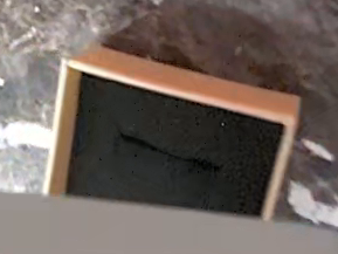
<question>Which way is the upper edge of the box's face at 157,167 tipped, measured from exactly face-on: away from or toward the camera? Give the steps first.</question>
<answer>Normal (right, down, forward): [-0.23, 0.38, -0.89]
Result: Toward</answer>
